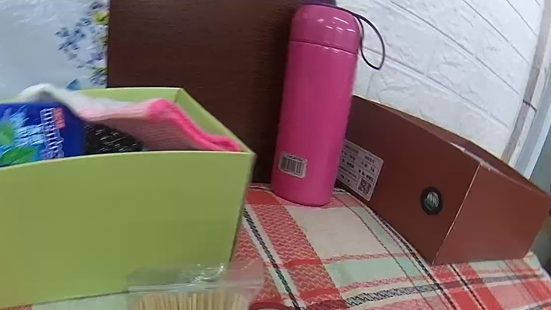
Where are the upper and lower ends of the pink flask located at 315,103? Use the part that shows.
324,4 and 301,204
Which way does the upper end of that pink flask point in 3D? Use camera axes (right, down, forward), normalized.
x=0.12, y=-0.96, z=-0.23
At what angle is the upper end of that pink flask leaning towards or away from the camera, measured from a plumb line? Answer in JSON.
{"direction": "away", "degrees": 6}
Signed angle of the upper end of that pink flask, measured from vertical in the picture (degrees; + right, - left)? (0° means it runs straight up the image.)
7
